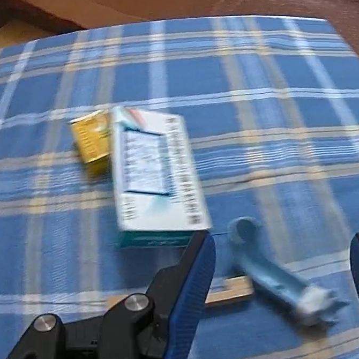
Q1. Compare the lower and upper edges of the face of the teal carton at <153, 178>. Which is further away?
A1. upper

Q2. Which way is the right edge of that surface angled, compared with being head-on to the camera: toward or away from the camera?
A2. away

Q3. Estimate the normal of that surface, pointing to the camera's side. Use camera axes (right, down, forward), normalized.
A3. [0.32, -0.60, -0.73]

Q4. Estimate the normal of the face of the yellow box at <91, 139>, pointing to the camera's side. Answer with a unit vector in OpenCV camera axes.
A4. [-0.04, -0.57, -0.82]

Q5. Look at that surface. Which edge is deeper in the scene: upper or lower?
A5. upper

